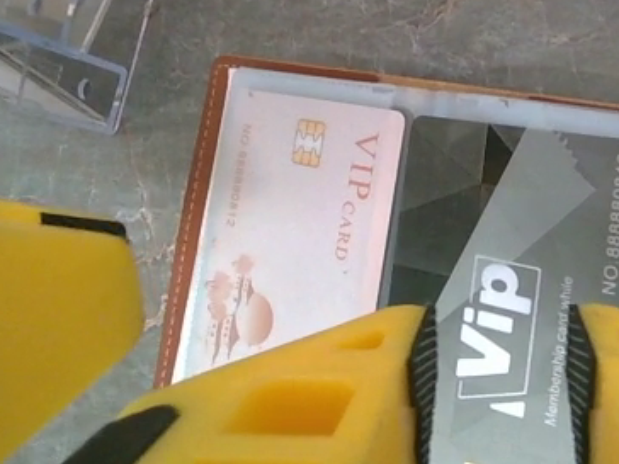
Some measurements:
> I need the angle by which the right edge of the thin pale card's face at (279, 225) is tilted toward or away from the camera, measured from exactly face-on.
44 degrees toward.
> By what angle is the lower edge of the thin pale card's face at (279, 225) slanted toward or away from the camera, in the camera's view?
2 degrees away.
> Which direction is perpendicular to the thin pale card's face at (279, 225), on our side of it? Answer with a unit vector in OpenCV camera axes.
(-0.67, 0.03, -0.74)
